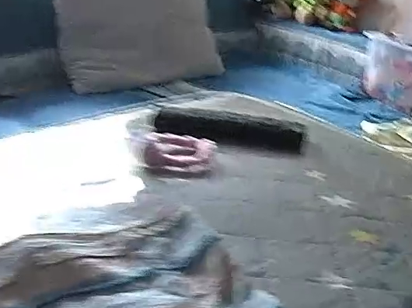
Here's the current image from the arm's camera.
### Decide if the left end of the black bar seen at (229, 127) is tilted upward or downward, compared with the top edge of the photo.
up

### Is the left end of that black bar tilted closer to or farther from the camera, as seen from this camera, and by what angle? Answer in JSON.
{"direction": "farther", "degrees": 4}

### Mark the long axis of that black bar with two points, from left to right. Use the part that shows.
(152, 116) and (306, 141)

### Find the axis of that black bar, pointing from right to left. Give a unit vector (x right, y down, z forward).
(-0.98, -0.17, 0.10)

